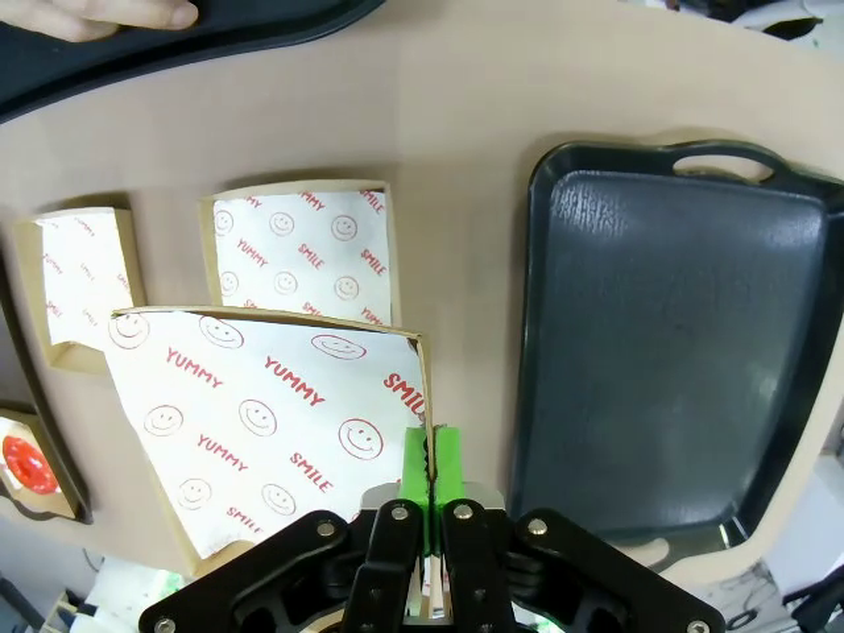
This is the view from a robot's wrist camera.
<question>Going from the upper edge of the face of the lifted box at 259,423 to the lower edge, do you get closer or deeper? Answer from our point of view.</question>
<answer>Deeper</answer>
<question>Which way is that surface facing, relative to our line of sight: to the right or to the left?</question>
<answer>Left</answer>
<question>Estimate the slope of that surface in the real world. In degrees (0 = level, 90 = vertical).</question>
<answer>5°</answer>
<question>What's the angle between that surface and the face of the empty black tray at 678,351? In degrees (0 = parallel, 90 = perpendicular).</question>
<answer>5°</answer>
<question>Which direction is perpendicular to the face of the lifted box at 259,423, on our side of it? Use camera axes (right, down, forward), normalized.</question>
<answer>[-0.08, 0.33, -0.94]</answer>
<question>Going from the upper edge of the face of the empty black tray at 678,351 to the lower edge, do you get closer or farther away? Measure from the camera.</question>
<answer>Farther away</answer>
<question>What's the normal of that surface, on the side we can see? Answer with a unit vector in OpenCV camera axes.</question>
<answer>[-0.05, 0.40, -0.92]</answer>
